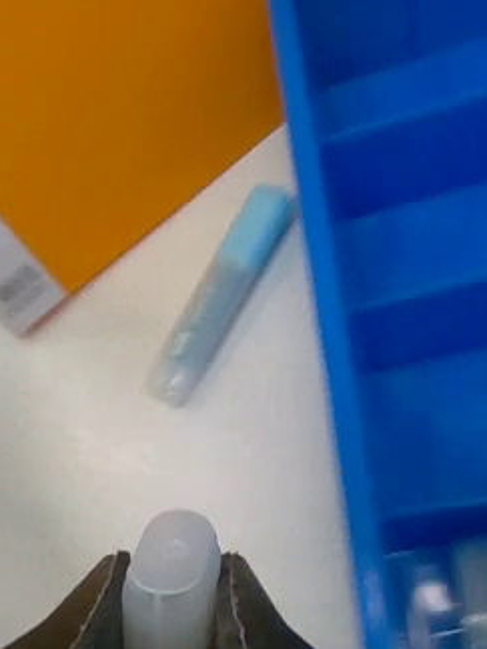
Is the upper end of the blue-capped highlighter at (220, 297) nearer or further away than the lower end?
Further away.
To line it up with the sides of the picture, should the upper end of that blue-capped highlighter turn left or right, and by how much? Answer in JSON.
{"turn": "left", "degrees": 30}
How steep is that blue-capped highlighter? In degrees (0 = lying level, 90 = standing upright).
2 degrees.
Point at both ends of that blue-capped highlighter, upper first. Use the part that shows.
(281, 189) and (161, 399)
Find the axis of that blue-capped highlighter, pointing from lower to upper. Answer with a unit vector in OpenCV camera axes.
x=0.49, y=-0.85, z=0.21
